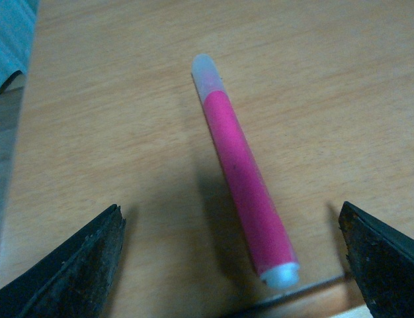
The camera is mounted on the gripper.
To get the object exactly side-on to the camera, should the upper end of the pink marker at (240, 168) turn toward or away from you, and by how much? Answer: turn it 37° toward me
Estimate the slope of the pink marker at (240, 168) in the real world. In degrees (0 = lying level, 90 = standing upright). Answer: 0°
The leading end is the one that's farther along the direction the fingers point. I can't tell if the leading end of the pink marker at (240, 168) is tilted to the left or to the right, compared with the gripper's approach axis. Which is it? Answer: left
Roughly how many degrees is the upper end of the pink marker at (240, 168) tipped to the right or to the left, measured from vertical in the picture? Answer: 21° left
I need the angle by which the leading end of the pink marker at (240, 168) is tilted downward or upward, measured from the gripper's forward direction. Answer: 25° up
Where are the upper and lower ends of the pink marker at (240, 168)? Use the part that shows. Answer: (196, 55) and (286, 288)
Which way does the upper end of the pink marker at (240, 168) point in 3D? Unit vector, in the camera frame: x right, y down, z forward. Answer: x=-0.24, y=-0.79, z=0.56
